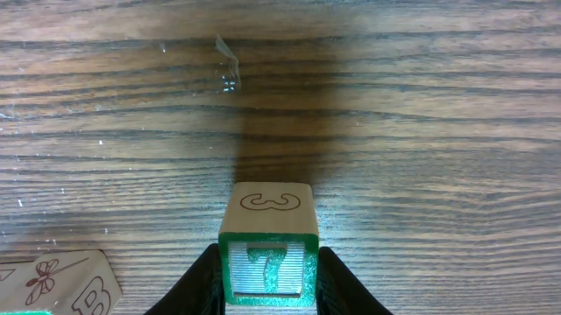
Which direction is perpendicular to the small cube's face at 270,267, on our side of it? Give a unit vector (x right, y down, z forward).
x=-0.02, y=0.35, z=-0.94
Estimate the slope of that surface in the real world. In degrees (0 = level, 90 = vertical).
3°.
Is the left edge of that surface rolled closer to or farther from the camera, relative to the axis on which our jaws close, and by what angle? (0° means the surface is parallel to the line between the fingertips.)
1° farther from the camera.
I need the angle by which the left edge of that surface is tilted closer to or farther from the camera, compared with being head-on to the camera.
4° farther from the camera.
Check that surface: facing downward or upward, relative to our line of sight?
Downward.
